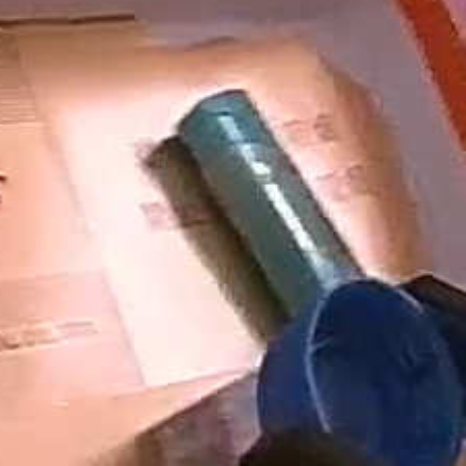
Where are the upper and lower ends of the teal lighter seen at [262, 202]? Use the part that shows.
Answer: [202, 98] and [320, 307]
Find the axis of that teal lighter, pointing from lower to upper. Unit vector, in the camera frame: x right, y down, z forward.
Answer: (-0.52, -0.85, 0.08)
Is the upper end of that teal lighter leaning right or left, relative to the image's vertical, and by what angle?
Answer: left by 29 deg
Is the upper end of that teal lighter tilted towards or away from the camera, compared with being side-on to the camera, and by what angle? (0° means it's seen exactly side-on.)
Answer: away by 5 deg
